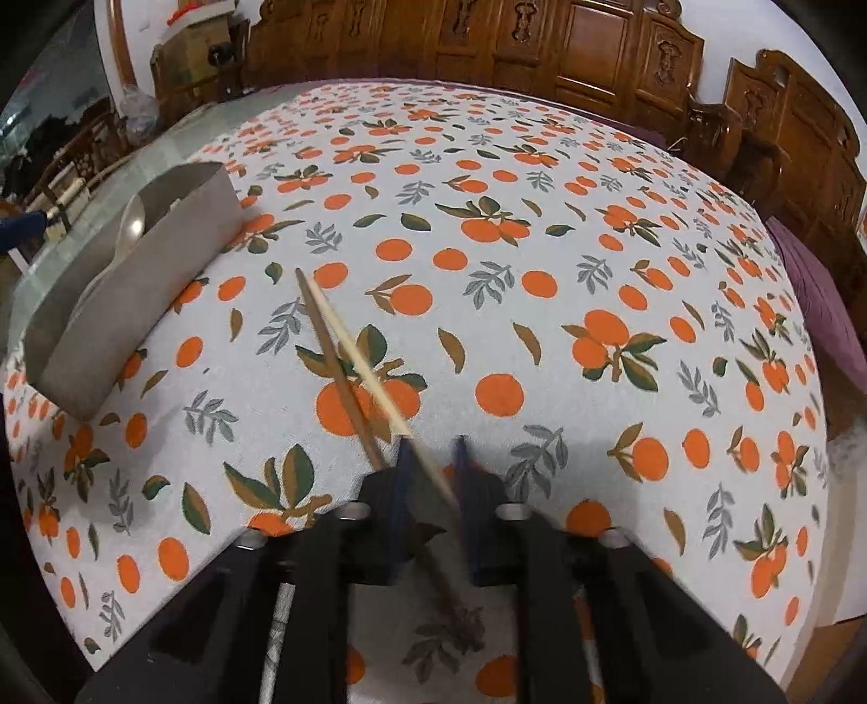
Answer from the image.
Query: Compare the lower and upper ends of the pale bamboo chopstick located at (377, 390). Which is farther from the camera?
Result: upper
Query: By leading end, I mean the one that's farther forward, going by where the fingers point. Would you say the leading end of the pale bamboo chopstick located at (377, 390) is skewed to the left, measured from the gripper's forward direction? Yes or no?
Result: yes
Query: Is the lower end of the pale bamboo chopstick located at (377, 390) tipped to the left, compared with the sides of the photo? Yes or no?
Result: no
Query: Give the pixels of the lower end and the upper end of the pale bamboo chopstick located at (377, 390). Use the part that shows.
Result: (459, 508) and (302, 267)
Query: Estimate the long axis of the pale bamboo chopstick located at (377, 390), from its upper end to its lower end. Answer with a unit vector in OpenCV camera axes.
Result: [0.56, 0.70, -0.44]
